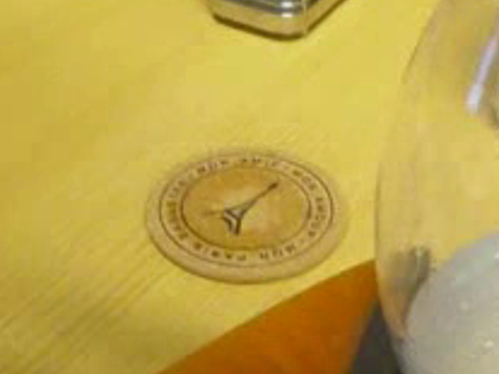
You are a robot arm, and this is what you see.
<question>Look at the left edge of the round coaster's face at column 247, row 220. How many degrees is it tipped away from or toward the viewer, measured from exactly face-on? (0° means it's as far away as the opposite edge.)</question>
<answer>away by 7 deg</answer>
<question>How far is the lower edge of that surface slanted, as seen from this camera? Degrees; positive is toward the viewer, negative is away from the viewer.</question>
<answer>42</answer>
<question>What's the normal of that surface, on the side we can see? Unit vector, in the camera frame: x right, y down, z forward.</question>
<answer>x=-0.08, y=-0.70, z=-0.71</answer>
